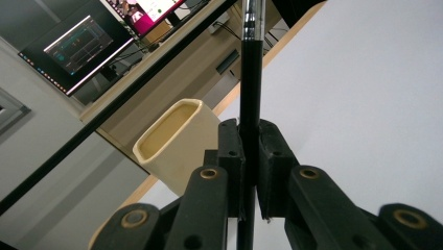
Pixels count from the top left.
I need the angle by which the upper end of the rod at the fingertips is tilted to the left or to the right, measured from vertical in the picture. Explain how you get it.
Ends: upper [252, 0]; lower [248, 249]
Result: right by 1°
